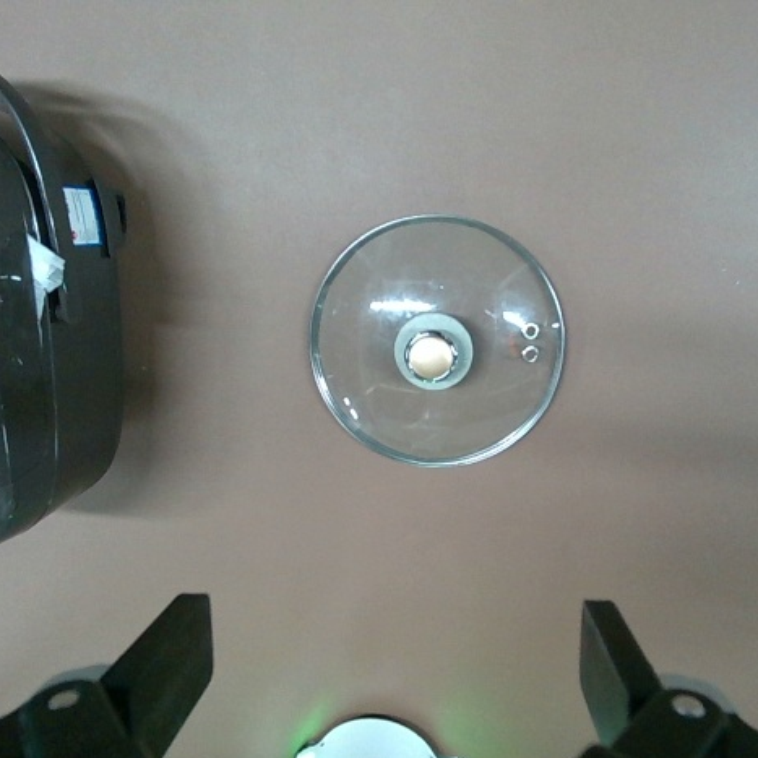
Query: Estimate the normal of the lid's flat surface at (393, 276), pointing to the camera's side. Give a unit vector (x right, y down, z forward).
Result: [-0.17, 0.24, -0.96]
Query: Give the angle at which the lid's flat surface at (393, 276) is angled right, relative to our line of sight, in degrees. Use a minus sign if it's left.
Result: -9
